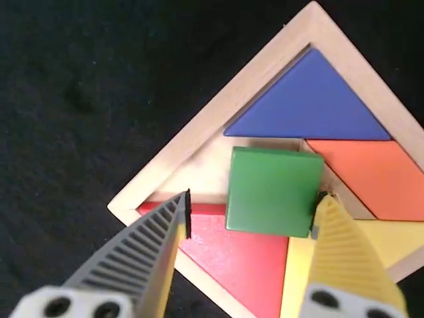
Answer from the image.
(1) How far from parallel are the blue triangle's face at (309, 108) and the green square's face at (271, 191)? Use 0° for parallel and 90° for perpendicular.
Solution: 2 degrees
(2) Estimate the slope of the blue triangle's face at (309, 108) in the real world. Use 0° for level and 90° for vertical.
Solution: 3 degrees
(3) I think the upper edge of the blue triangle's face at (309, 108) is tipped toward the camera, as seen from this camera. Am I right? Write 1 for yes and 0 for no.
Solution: 1
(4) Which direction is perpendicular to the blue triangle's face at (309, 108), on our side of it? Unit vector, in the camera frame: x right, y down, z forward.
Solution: (-0.09, 0.34, -0.94)
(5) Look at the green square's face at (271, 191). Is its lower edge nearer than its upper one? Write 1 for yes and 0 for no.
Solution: 0
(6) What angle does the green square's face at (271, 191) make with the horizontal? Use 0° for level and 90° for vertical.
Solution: 0 degrees
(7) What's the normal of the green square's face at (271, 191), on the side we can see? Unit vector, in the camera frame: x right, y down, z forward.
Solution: (-0.06, 0.31, -0.95)
